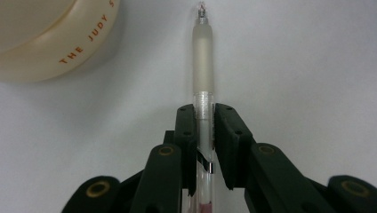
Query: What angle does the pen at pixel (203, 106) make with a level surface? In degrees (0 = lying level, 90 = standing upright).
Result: 0°
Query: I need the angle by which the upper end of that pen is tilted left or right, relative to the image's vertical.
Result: 2° left
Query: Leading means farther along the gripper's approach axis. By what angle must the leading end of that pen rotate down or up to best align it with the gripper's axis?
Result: turn it 65° down
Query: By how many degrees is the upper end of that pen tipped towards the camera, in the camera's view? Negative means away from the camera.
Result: -8
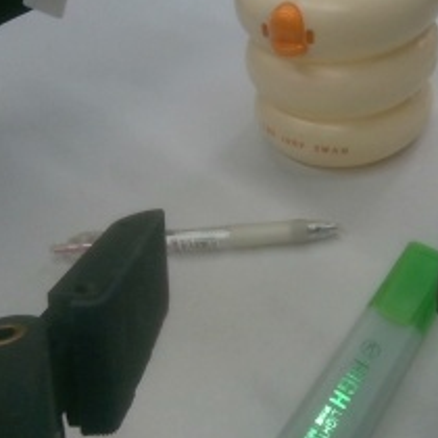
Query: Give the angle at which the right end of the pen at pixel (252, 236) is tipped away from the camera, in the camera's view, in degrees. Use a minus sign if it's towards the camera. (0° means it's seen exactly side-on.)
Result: -7
